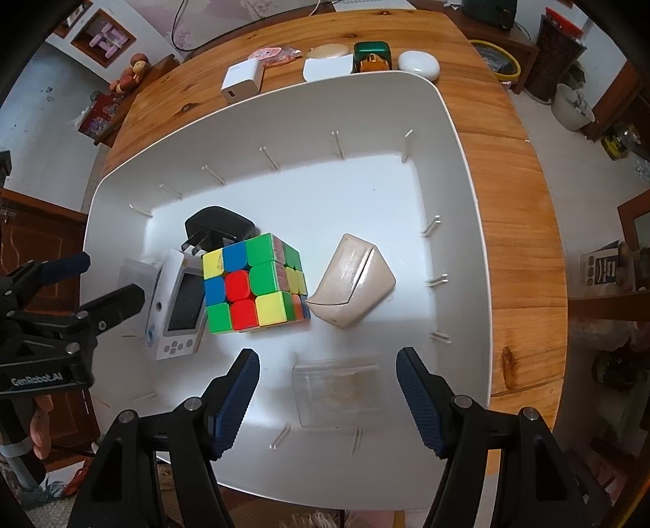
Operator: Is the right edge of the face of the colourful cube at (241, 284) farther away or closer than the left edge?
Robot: Closer
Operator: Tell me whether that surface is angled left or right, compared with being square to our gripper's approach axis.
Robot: Left
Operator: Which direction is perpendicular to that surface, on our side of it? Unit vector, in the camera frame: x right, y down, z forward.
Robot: [-0.20, -0.18, -0.96]
